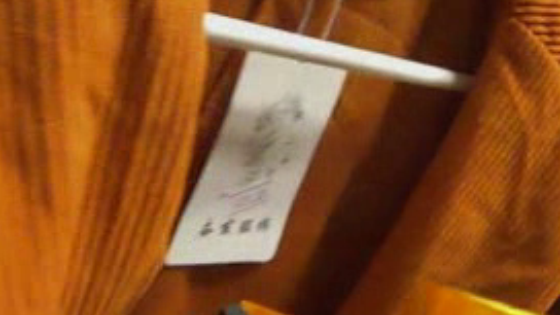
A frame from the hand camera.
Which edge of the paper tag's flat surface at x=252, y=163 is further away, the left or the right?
Right.
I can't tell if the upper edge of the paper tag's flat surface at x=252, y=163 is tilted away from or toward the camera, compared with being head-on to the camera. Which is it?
Toward.
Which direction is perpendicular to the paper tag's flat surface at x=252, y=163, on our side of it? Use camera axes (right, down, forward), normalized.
[0.59, 0.43, -0.68]
